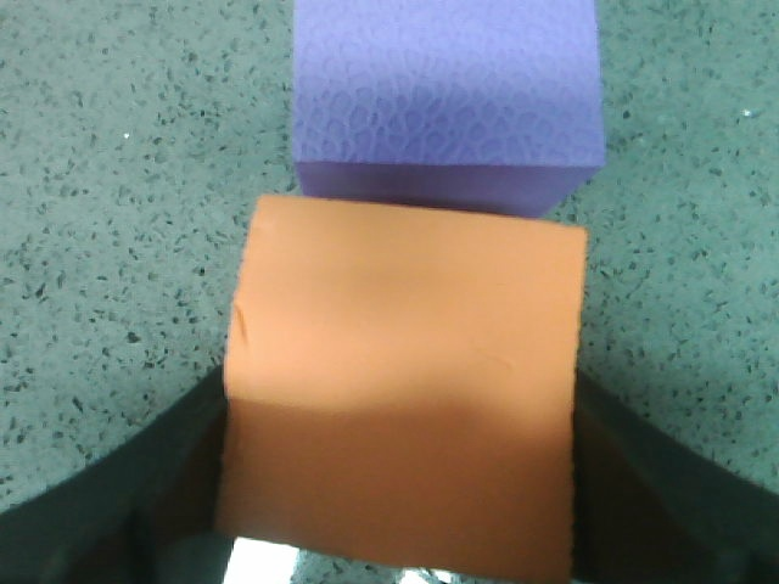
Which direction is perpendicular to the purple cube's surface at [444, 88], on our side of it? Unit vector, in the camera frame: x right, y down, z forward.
x=0.05, y=-0.14, z=-0.99
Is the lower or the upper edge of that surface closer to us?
lower
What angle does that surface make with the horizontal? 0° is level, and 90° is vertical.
1 degree
